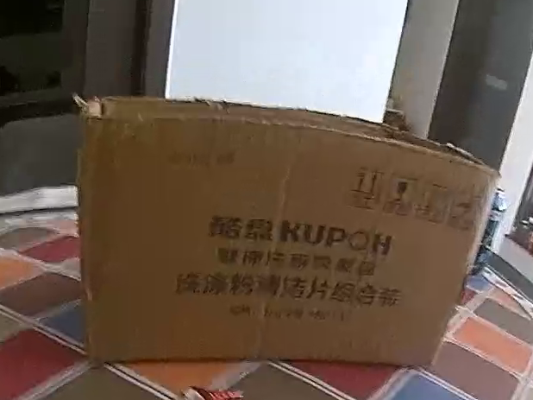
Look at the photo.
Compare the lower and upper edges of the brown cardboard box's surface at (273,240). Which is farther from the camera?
Lower.
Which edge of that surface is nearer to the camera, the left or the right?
Left.
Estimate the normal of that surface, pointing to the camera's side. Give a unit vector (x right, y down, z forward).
[0.20, 0.29, -0.94]
